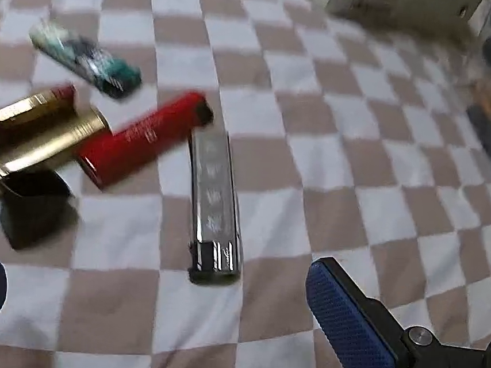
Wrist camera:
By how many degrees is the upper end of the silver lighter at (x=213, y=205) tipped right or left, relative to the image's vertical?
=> left by 3 deg
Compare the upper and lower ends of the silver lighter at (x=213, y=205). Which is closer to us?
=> lower
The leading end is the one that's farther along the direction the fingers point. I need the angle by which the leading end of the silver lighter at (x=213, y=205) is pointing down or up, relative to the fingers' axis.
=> up by 39 deg
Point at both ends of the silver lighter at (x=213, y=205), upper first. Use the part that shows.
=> (x=208, y=127) and (x=217, y=283)
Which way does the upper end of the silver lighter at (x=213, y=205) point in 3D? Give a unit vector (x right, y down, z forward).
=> [-0.11, -0.85, 0.51]
